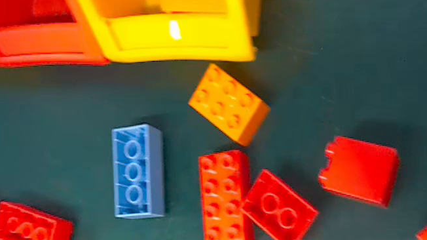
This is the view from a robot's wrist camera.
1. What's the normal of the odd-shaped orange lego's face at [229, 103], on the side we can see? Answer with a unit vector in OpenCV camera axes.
x=-0.45, y=-0.22, z=-0.87
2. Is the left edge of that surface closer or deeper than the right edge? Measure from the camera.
deeper
